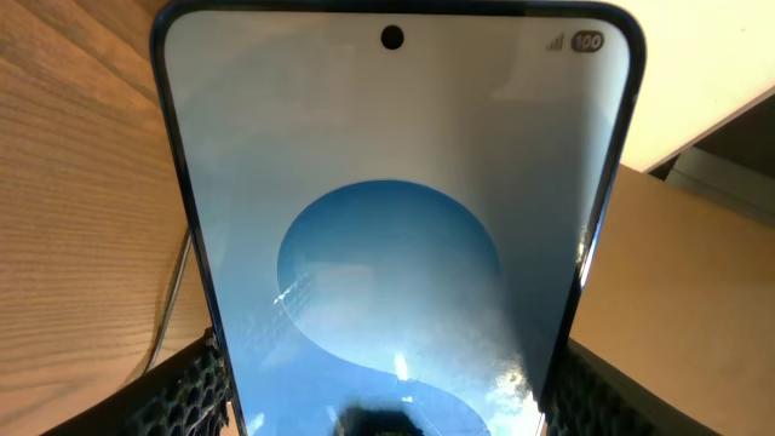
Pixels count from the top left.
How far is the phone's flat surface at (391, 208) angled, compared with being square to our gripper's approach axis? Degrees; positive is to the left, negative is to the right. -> 3
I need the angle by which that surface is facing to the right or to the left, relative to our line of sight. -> 3 deg left
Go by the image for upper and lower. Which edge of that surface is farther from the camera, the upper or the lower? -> lower
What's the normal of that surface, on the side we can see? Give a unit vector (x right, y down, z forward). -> [-0.06, 0.38, -0.92]
